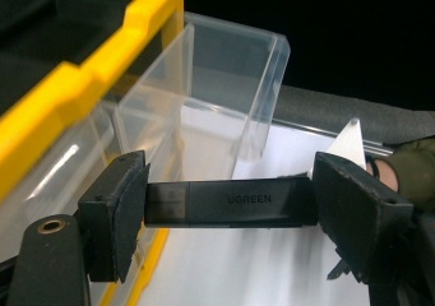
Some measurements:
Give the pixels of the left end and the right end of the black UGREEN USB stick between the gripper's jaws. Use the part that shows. (144, 206) and (316, 201)
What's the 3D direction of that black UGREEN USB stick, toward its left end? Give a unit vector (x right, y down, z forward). [-1.00, 0.04, 0.02]
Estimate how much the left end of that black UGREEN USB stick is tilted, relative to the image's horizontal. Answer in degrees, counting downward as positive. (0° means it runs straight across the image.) 2
